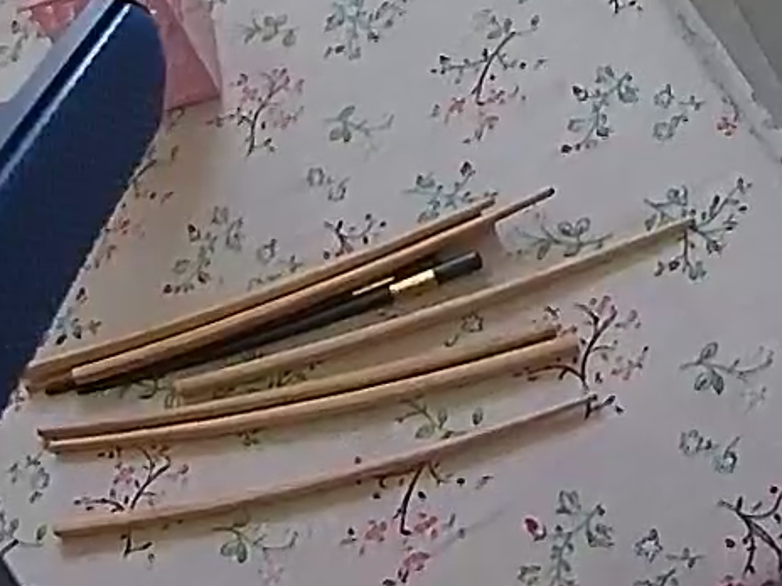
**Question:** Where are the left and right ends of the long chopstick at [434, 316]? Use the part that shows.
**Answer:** [172, 388] and [690, 219]

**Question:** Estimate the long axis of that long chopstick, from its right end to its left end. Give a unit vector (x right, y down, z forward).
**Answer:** (-0.94, 0.33, 0.09)

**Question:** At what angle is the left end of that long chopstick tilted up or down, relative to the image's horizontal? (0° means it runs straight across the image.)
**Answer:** down by 18 deg

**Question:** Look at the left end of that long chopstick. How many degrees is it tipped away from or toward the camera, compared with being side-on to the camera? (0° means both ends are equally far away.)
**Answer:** away from the camera by 4 deg

